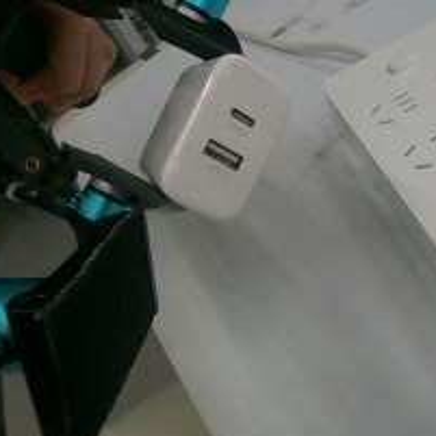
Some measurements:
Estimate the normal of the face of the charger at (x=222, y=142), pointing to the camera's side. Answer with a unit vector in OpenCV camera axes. [0.15, 0.14, -0.98]
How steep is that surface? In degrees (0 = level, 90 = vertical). 66°
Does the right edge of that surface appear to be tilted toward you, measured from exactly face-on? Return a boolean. false
